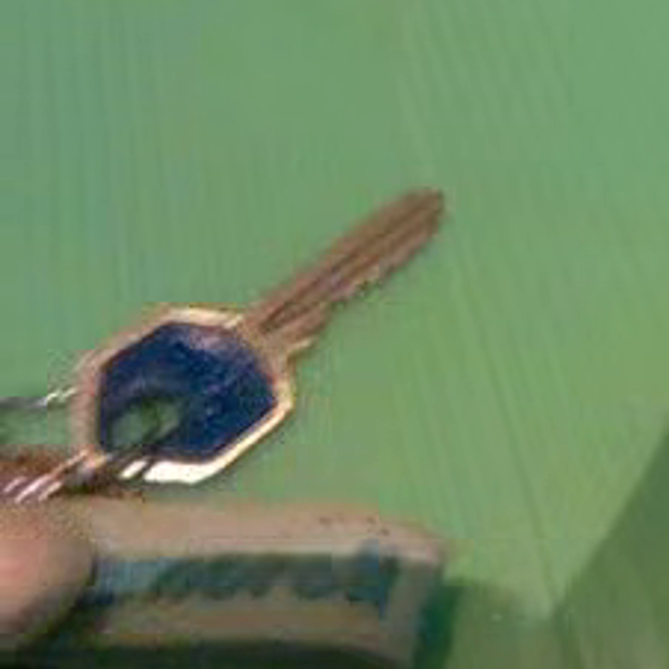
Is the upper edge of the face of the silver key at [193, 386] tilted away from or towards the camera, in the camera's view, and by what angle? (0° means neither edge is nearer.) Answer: Away by 32°
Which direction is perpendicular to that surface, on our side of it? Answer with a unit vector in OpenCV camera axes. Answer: x=-0.05, y=-0.55, z=-0.84
